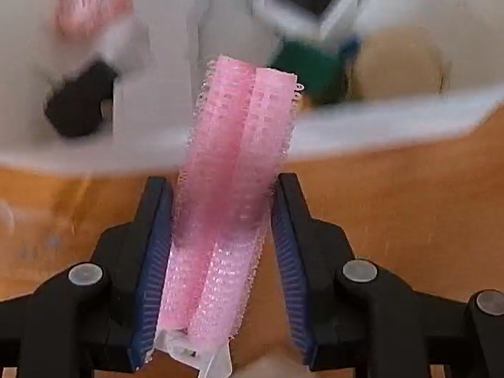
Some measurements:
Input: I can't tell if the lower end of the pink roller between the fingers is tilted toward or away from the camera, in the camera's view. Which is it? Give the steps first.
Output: Ends: lower 194,348; upper 256,62
Axis, upper to lower (right, down, forward): [-0.21, 0.94, 0.28]
Result: away
